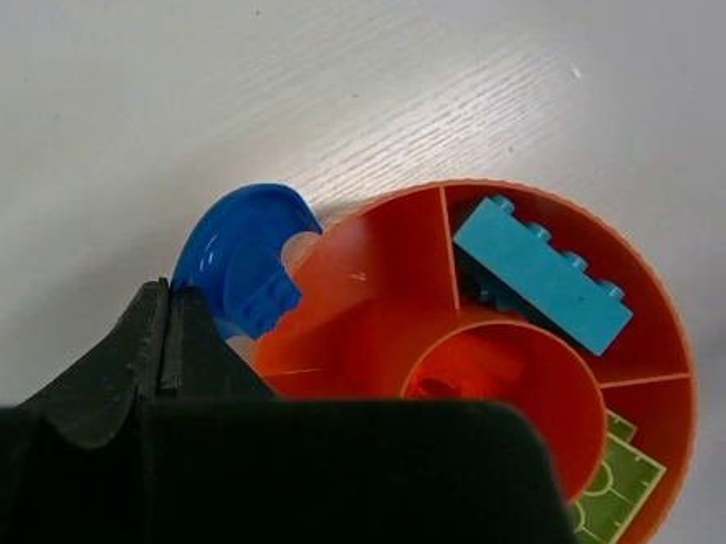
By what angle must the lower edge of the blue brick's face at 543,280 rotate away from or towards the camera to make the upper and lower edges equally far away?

Turn it towards the camera by 6 degrees

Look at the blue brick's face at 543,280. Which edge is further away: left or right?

Right

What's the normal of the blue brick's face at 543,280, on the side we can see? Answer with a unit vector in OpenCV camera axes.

(0.18, 0.08, -0.98)

